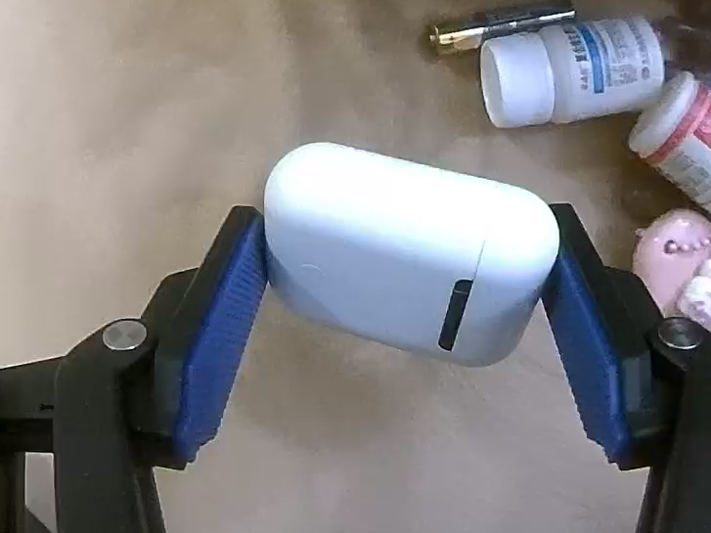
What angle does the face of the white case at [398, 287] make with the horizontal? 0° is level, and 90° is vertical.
33 degrees
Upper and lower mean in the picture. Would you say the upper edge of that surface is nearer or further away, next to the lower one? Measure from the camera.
Nearer
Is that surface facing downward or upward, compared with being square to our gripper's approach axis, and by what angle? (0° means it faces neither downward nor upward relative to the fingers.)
7 degrees down
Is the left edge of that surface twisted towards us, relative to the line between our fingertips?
No
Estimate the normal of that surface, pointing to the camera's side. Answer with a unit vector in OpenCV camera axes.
x=-0.28, y=0.65, z=-0.70
